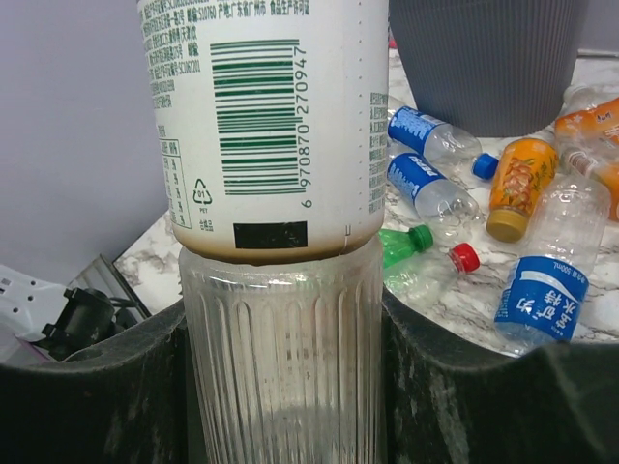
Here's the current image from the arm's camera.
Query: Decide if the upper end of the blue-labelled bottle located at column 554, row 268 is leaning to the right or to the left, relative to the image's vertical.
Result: Right
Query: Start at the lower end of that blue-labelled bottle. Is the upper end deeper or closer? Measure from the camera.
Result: Deeper
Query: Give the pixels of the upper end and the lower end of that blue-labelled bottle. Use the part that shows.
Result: column 587, row 176 and column 521, row 355
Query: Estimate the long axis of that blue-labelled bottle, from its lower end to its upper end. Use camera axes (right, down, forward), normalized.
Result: x=0.49, y=-0.82, z=0.28
